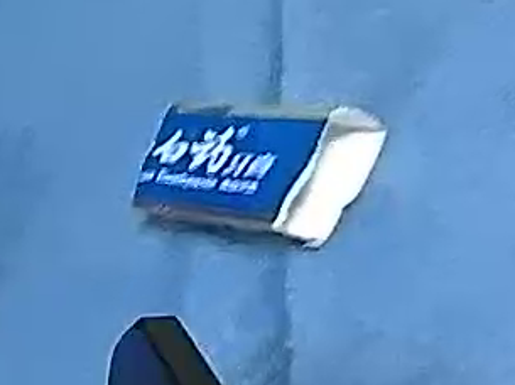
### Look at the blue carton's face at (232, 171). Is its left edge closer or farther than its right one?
farther

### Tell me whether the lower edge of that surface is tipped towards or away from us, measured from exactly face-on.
towards us

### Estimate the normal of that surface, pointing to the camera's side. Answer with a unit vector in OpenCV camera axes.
x=-0.47, y=-0.50, z=-0.73

